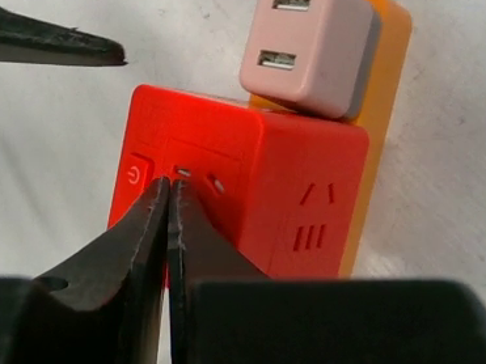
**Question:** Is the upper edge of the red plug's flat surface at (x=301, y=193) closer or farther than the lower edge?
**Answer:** closer

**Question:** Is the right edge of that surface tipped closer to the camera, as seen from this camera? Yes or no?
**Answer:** no

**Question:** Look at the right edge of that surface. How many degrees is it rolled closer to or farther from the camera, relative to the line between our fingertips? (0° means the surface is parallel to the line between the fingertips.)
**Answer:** 42 degrees farther

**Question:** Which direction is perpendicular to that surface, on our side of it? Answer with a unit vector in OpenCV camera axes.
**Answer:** [0.73, 0.27, -0.63]

